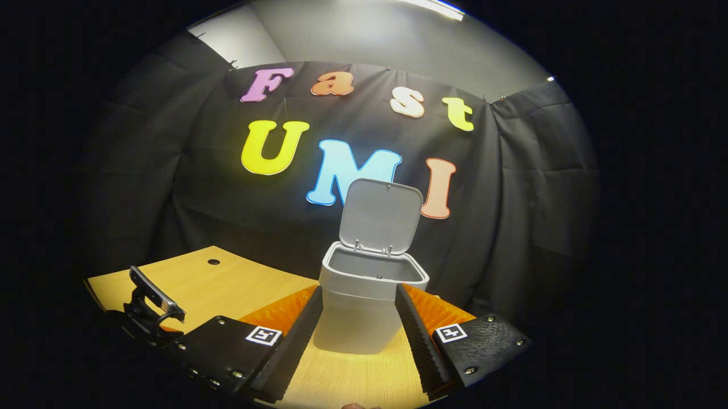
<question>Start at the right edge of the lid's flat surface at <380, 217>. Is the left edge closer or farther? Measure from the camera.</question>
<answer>Closer</answer>
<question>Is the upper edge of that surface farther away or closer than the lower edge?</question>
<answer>Closer</answer>
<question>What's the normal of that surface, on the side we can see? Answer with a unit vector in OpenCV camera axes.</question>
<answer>x=0.14, y=0.17, z=-0.98</answer>
